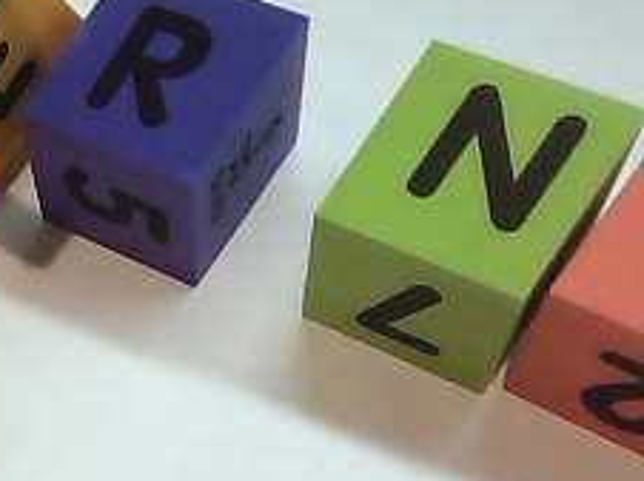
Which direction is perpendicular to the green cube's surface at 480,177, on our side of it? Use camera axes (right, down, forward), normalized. x=0.04, y=-0.49, z=-0.87
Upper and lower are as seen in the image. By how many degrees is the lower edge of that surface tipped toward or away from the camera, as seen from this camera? 31° toward the camera
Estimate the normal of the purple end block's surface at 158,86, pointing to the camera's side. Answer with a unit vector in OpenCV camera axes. x=0.04, y=-0.48, z=-0.87
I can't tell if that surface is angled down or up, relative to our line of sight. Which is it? Up
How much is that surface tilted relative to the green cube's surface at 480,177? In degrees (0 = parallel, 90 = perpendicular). 0°
